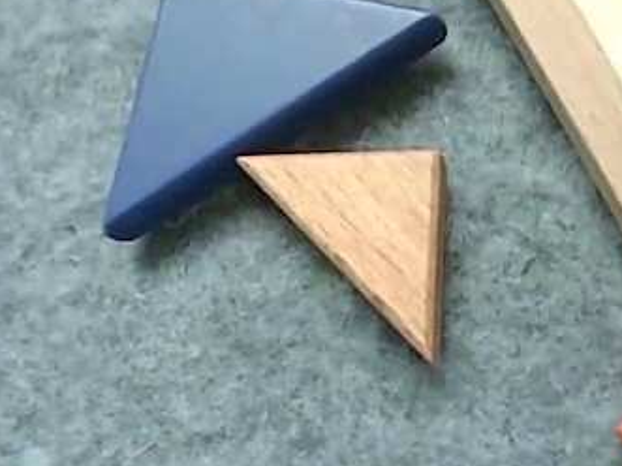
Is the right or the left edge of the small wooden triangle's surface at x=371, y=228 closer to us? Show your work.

Normal (right, down, forward): [-0.30, -0.30, -0.91]
Result: The right edge.

